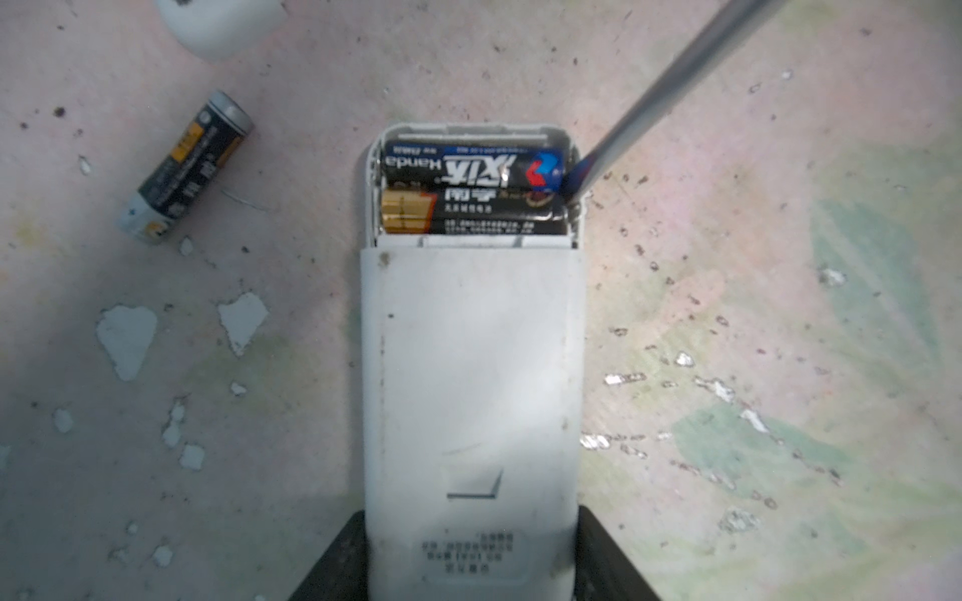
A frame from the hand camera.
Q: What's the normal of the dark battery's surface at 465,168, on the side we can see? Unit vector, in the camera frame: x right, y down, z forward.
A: (-0.02, 0.06, -1.00)
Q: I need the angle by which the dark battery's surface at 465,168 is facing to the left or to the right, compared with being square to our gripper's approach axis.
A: left by 4°
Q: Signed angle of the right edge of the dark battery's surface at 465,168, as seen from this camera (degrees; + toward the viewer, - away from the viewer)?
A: 4
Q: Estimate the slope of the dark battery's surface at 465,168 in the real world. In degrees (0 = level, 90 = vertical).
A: 4°
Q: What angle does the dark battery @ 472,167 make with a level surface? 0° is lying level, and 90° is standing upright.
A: 1°
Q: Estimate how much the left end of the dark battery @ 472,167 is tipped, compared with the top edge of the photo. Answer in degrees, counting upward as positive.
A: 1
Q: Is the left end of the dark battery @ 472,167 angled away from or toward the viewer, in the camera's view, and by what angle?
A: away by 3°
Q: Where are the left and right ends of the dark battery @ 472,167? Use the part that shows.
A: 382,165 and 563,169
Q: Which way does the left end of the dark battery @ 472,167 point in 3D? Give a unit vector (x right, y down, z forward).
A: (-1.00, -0.04, 0.02)
